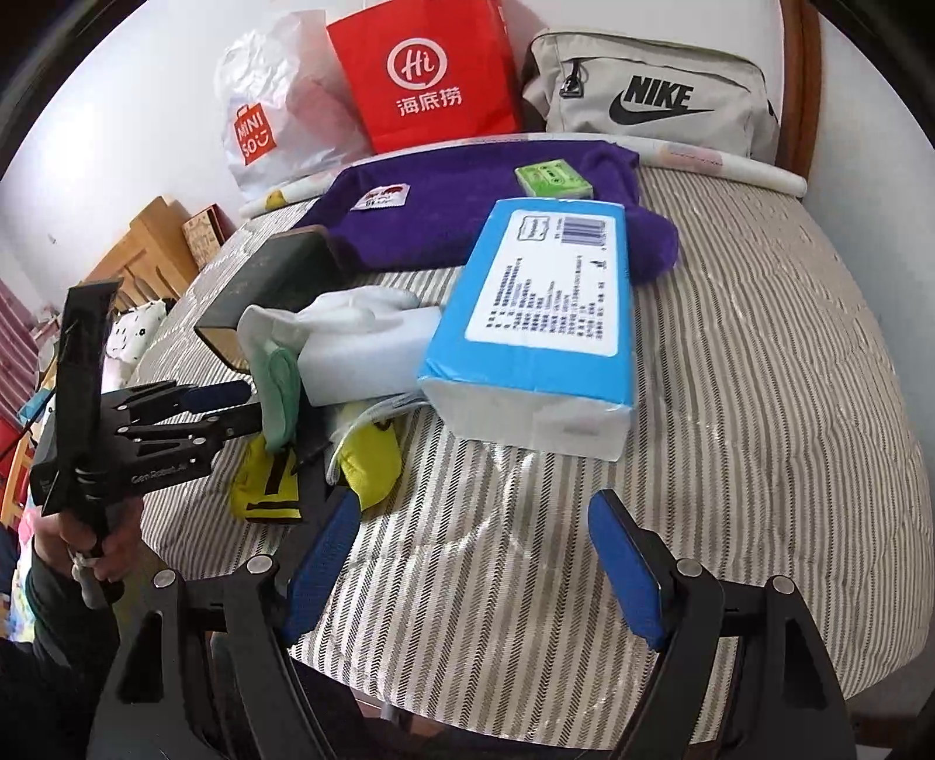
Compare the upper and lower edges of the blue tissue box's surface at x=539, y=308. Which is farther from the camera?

The upper edge.

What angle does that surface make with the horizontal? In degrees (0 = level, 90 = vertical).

0°.

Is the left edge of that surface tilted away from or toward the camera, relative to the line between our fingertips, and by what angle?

Away from the camera by 11°.

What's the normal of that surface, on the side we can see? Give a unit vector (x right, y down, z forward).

[-0.21, -0.57, -0.80]

